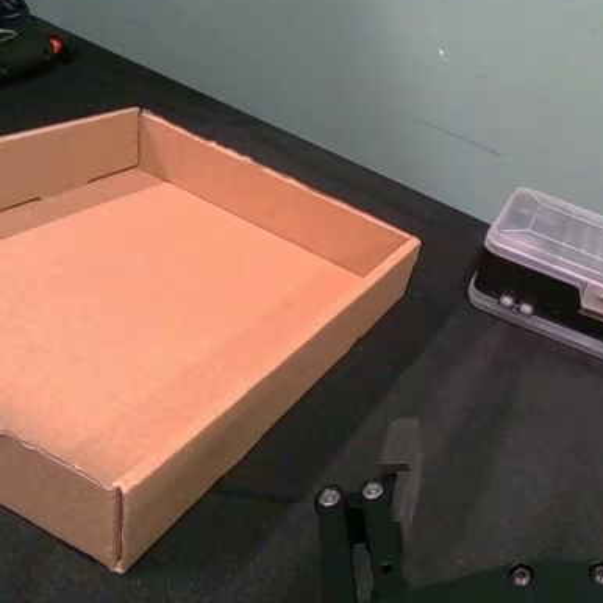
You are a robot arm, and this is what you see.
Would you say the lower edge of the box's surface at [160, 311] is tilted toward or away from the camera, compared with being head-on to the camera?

Toward

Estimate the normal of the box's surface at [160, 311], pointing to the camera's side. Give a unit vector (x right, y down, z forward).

x=0.14, y=-0.77, z=-0.62

